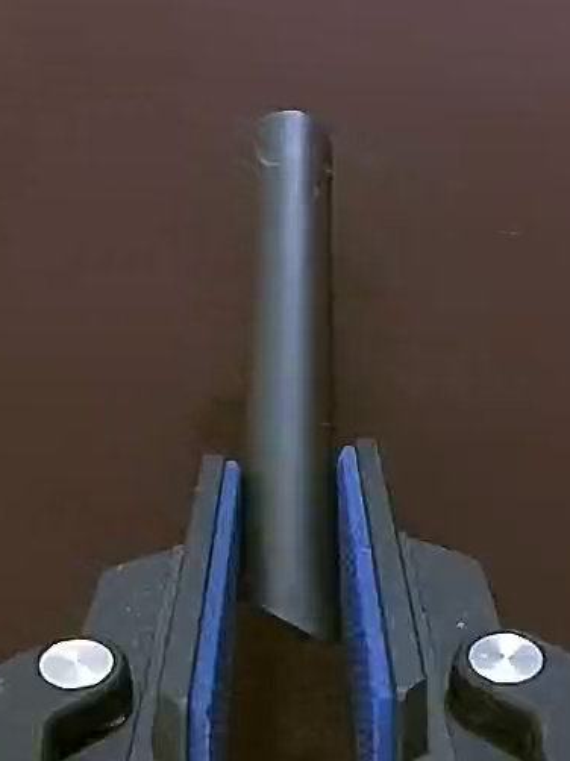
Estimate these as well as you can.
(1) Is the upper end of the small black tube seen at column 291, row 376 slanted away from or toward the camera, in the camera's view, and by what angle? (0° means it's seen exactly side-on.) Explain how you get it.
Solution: Ends: upper column 299, row 111; lower column 283, row 640
Axis, lower to upper (right, down, forward): x=0.03, y=-0.85, z=0.52
Result: away by 35 degrees
